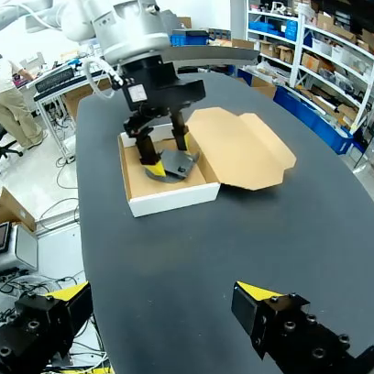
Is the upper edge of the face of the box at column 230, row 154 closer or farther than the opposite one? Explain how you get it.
Normal (right, down, forward): x=0.01, y=-0.65, z=-0.76
Result: Farther
